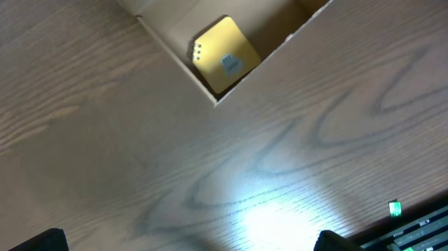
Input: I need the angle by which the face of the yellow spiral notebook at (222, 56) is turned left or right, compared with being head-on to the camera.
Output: 7° right
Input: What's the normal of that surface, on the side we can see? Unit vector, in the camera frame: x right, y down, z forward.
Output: [0.12, 0.04, -0.99]
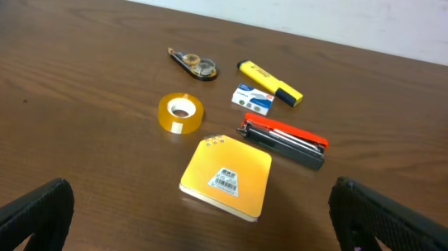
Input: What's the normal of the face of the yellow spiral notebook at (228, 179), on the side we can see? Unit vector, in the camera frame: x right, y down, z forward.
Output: [0.20, -0.66, -0.72]
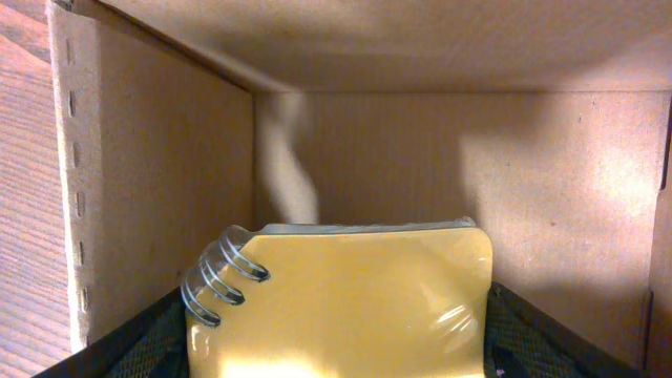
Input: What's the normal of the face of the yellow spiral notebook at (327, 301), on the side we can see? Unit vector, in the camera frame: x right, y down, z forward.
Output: [0.05, -0.01, -1.00]
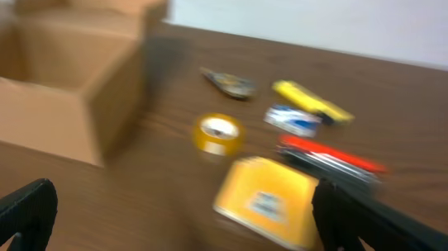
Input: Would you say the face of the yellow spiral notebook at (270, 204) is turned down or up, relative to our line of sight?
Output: Up
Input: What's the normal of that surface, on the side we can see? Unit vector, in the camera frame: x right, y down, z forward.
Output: [0.13, -0.70, -0.70]
